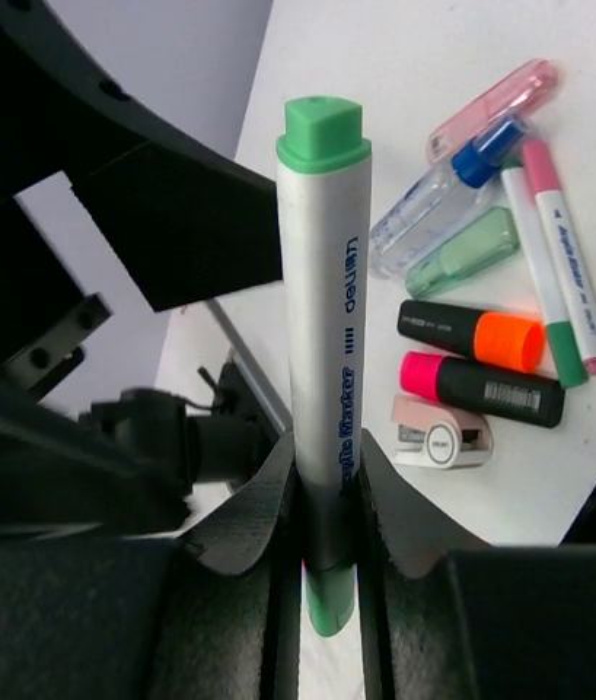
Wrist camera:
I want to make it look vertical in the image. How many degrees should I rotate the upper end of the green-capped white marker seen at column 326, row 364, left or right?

Turn it right by 1°

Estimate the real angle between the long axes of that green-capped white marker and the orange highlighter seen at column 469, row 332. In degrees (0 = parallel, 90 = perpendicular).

72°

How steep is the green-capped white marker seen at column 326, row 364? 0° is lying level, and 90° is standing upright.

21°

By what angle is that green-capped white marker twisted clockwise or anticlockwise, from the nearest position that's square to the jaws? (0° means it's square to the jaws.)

0°

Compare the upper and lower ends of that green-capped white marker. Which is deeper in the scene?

Lower

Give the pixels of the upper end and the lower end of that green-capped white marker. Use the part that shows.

column 323, row 96 and column 329, row 635

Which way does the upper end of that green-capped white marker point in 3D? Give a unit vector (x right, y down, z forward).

x=-0.04, y=-0.82, z=-0.57

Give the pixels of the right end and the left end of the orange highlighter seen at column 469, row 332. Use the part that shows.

column 543, row 351 and column 399, row 315

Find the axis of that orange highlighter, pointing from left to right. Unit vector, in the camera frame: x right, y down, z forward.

x=0.46, y=0.20, z=-0.86

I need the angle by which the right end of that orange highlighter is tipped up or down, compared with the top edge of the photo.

Down by 14°

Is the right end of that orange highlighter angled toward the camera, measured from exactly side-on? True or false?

True

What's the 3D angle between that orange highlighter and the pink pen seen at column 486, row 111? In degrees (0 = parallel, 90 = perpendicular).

23°

